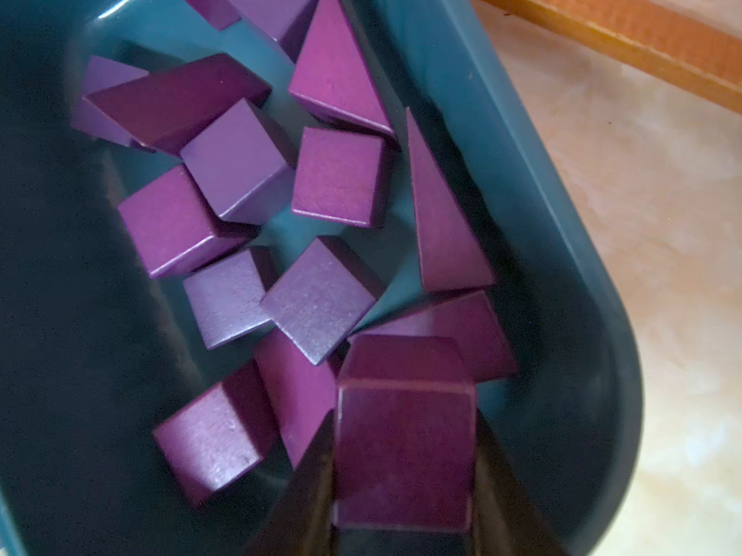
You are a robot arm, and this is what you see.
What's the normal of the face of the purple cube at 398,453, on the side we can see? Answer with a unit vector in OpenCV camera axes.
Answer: x=-0.09, y=0.07, z=-0.99
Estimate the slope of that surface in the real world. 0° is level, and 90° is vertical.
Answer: 4°
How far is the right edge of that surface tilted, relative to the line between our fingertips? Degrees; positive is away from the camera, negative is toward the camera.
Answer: -1
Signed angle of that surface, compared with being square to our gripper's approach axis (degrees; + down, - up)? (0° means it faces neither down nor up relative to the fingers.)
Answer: -30
